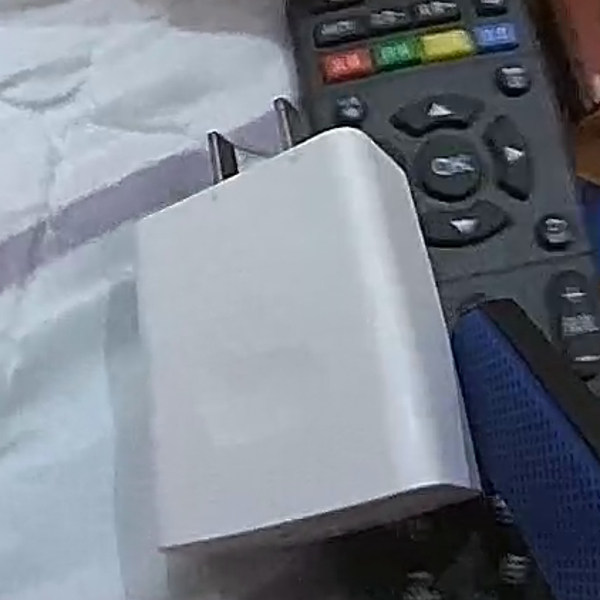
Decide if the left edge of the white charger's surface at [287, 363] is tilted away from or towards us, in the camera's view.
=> Away.
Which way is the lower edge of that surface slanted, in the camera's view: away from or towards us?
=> Towards.
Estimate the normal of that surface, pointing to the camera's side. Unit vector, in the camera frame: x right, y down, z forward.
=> [-0.46, -0.30, -0.84]
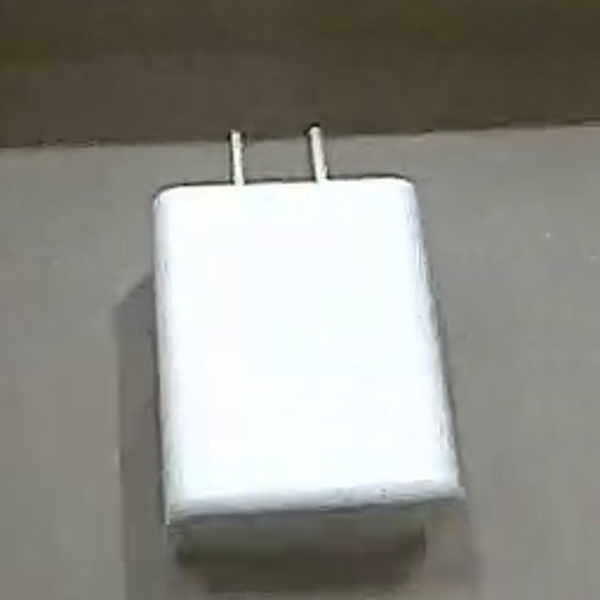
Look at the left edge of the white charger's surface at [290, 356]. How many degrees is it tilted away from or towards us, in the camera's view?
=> Towards by 6 degrees.
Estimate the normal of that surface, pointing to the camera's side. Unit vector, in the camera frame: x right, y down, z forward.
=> [0.11, -0.41, -0.91]
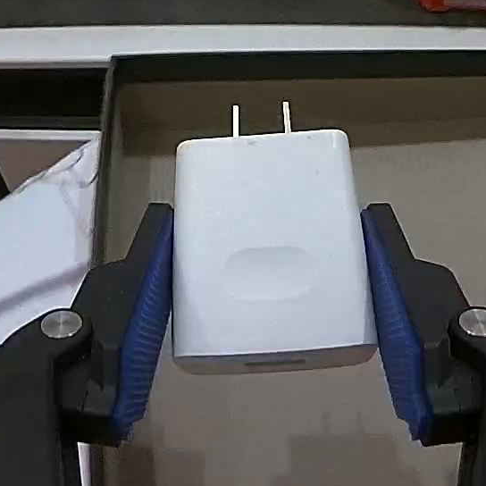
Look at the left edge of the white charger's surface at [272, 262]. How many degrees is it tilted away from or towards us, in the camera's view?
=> Away by 4 degrees.
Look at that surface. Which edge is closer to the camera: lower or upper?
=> Lower.
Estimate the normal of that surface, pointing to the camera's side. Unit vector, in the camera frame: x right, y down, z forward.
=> [-0.12, -0.27, -0.96]
